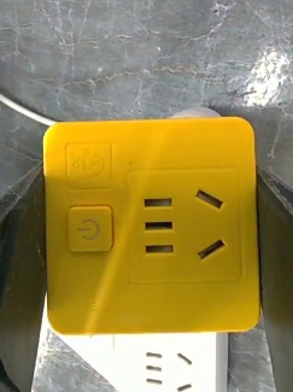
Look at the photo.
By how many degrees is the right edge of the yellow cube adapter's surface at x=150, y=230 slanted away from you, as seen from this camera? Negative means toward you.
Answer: -3
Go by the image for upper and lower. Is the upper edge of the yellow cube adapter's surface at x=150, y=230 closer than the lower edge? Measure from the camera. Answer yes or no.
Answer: yes
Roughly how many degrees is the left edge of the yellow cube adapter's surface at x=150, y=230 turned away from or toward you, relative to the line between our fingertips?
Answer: 2° away
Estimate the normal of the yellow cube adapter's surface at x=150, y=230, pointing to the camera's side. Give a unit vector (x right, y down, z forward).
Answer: (-0.06, 0.09, -0.99)
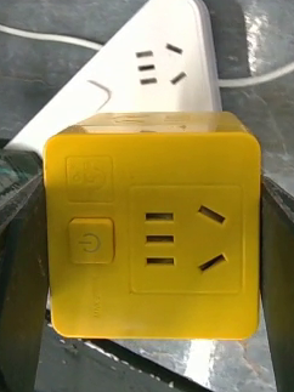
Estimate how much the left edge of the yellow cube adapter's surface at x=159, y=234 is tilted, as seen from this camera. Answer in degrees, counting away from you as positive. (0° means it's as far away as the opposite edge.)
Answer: 4
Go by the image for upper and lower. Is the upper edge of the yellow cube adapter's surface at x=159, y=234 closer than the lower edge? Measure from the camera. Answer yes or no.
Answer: yes
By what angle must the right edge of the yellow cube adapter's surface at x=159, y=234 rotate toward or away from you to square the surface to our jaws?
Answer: turn it 4° away from me
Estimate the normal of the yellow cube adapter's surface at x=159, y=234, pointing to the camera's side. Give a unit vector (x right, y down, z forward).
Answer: (-0.10, 0.20, -0.98)
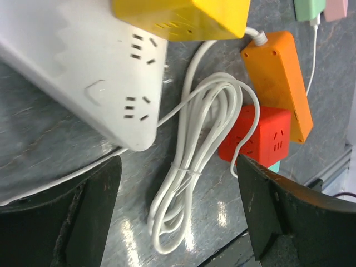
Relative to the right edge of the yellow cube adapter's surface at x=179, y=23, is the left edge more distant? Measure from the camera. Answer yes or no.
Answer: yes
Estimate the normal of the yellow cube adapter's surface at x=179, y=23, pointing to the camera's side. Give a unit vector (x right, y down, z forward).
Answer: (-0.16, 0.98, 0.14)
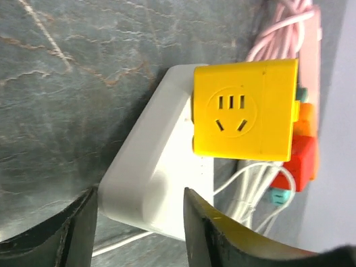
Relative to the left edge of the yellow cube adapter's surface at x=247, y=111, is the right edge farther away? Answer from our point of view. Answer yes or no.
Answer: no
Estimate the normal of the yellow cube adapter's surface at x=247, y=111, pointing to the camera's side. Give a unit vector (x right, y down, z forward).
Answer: (-0.40, 0.16, -0.90)
